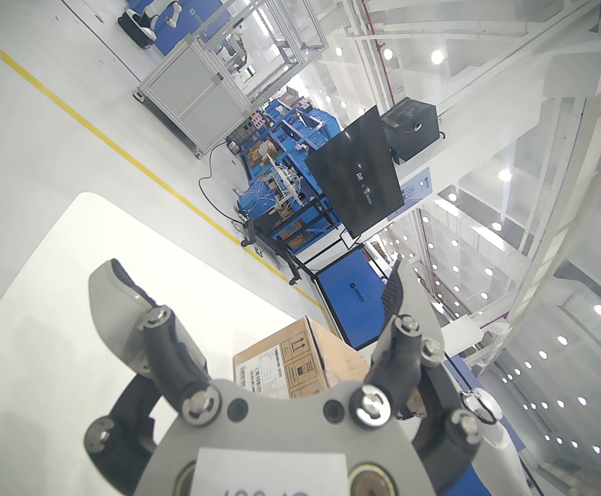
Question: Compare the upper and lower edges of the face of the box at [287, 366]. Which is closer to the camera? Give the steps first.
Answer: Normal (right, down, forward): (-0.51, -0.54, -0.67)
Result: The lower edge.

